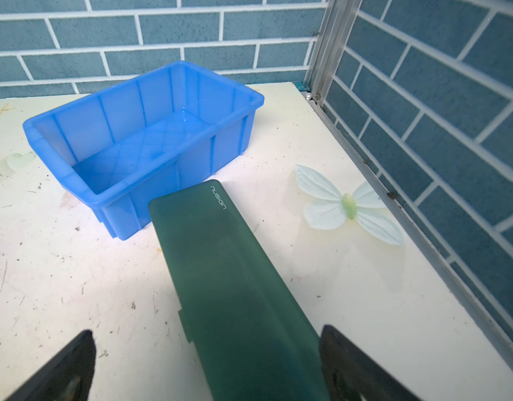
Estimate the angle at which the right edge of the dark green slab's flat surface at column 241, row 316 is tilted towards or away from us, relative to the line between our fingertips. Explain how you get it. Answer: Normal (right, down, forward): [0.18, -0.64, -0.74]
Line between the fingertips: [0.97, 0.01, 0.24]
Result: towards us by 1 degree
